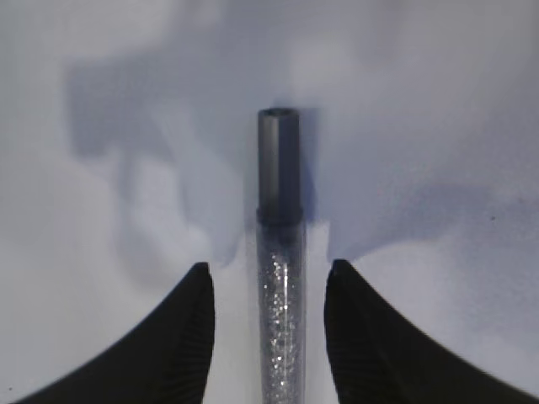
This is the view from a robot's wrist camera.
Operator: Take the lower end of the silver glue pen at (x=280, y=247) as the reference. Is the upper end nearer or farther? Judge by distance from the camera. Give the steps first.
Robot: Ends: upper (x=277, y=108); lower (x=283, y=403)
Axis, lower to upper (right, down, forward): [-0.03, -0.93, -0.37]
Result: Nearer.
